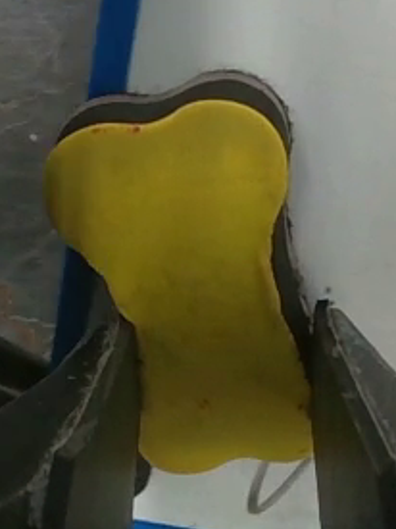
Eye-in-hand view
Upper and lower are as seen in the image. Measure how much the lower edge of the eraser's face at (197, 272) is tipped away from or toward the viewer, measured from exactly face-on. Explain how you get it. Normal (right, down, forward): (-0.05, 0.48, -0.88)
Result: Away by 29°.
